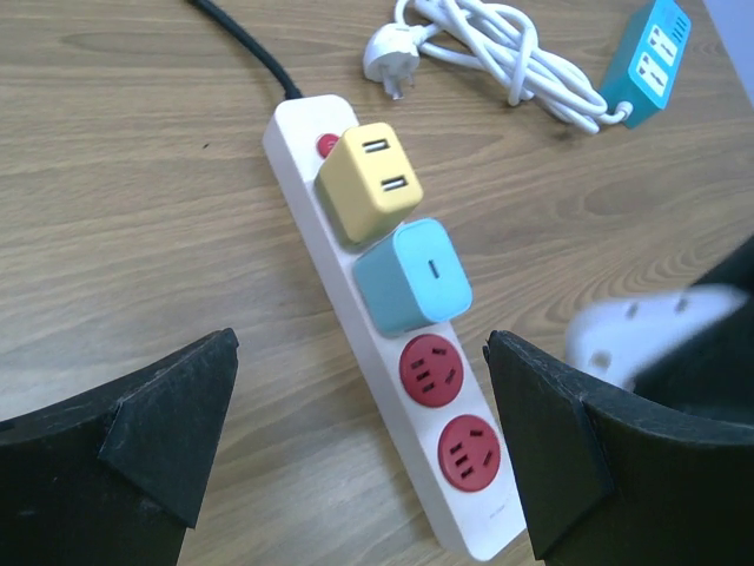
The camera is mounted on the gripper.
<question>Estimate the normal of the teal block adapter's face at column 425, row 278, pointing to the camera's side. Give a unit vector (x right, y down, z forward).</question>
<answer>x=0.40, y=-0.25, z=-0.89</answer>
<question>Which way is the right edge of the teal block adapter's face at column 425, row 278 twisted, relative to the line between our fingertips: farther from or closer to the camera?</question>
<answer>farther</answer>
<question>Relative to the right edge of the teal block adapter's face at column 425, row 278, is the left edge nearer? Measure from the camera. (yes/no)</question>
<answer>yes</answer>
